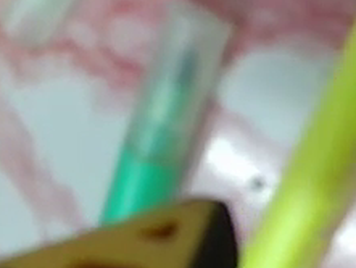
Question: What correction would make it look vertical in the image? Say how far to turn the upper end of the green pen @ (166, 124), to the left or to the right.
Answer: turn it to the left by 22°

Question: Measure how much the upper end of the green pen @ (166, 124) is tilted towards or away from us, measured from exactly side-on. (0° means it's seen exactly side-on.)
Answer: towards us by 22°

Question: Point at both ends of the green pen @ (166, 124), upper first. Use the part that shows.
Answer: (211, 13) and (124, 233)

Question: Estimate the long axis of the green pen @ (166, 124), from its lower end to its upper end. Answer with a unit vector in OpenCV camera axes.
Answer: [0.36, -0.86, -0.37]

